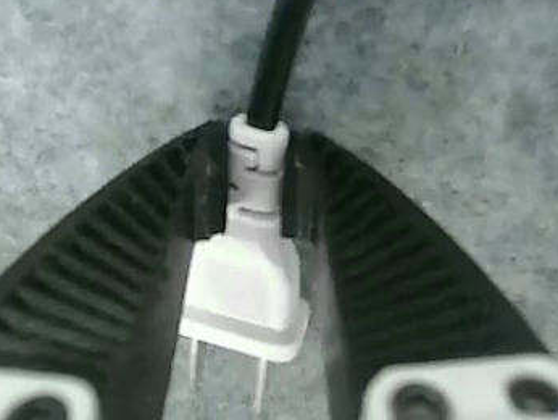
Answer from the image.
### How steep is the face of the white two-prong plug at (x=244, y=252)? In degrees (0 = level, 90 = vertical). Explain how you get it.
Normal (right, down, forward): x=-0.14, y=0.55, z=-0.83
Up: x=-0.01, y=0.60, z=-0.80
Result: 8 degrees

